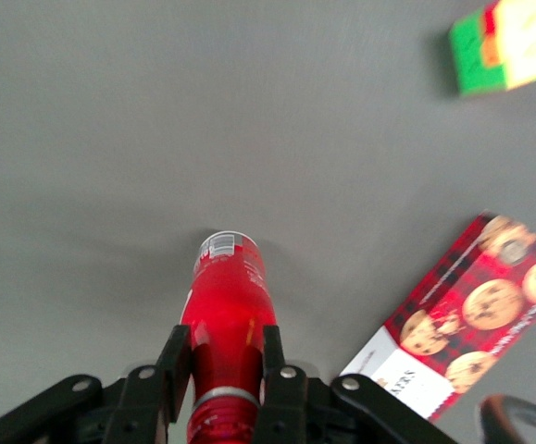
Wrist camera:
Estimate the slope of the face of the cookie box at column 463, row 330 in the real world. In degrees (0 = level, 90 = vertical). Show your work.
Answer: Normal (right, down, forward): (0.05, 0.23, -0.97)
Up: (0.08, 0.26, -0.96)
Result: 2°
